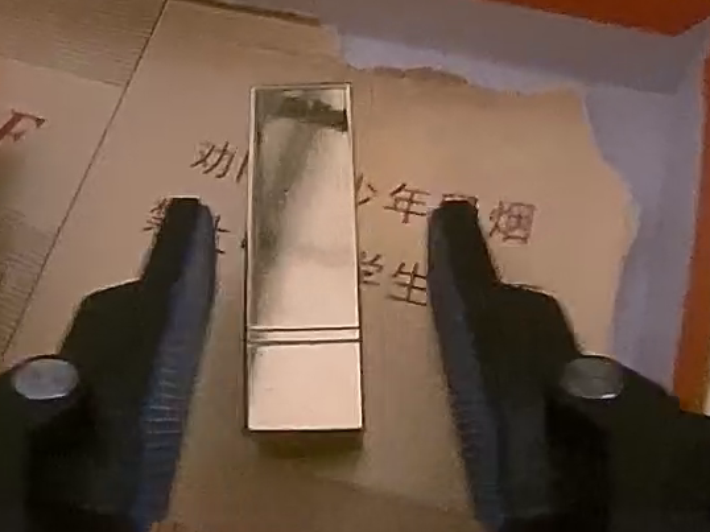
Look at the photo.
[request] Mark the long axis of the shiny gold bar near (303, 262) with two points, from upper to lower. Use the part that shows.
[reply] (301, 86) and (306, 437)
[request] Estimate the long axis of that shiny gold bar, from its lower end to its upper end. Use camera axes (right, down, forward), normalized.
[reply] [-0.04, -0.96, 0.29]
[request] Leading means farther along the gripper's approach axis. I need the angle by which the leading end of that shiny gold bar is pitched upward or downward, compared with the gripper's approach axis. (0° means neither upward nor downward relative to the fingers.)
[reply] Upward by 40°
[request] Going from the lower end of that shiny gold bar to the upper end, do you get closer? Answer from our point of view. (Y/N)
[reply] N
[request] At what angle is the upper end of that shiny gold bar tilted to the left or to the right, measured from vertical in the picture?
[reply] To the left by 1°
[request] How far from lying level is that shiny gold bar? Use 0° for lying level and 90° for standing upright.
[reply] 1°
